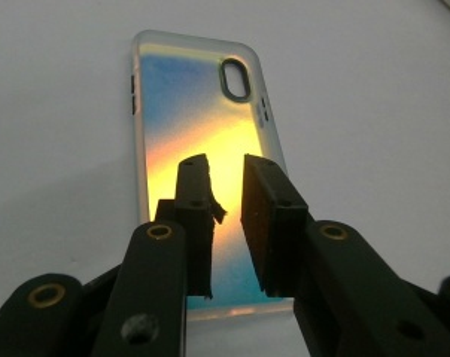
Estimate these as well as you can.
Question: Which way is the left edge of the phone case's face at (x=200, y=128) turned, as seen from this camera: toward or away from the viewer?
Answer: Toward the viewer

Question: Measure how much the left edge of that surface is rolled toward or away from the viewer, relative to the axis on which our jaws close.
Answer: 16° toward the viewer

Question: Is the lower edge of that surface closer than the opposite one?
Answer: Yes

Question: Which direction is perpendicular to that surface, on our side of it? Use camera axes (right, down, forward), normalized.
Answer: (0.37, -0.44, -0.82)

